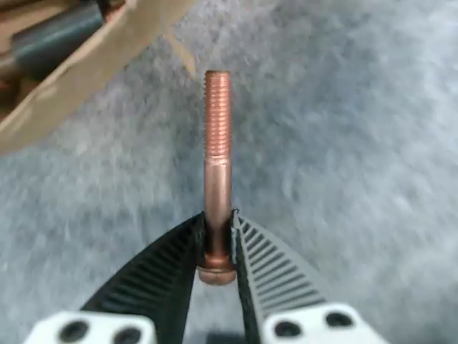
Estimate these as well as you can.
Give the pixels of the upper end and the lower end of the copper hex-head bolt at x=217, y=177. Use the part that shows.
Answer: x=217, y=71 and x=217, y=284
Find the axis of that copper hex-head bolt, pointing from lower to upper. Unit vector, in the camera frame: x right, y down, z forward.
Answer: [0.00, -1.00, -0.07]
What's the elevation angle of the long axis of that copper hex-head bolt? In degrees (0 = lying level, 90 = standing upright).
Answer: 12 deg
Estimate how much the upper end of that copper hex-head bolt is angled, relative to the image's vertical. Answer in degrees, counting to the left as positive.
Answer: 0
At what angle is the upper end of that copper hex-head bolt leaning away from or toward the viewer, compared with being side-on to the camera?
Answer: 6 deg toward
